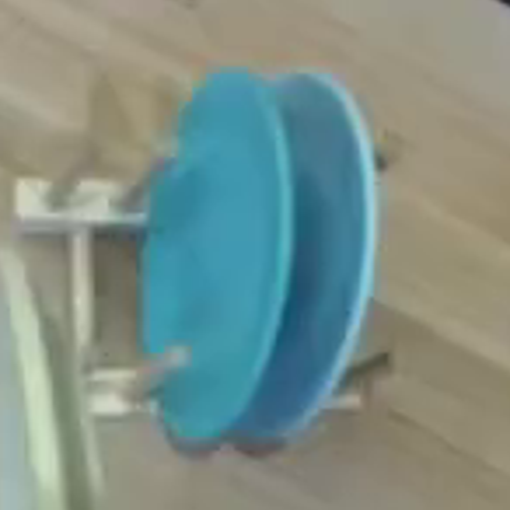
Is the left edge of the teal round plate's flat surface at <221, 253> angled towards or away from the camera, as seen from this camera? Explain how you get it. Normal (right, down, forward): [-0.90, -0.10, -0.43]
Result: Away
